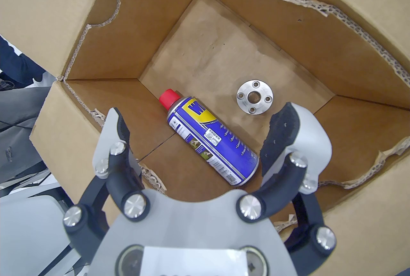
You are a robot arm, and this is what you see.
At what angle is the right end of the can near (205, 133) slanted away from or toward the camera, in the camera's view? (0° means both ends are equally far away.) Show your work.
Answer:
Ends: right (251, 177); left (163, 93)
Axis, left to right (right, down, forward): [0.73, 0.69, 0.03]
Result: 0 deg
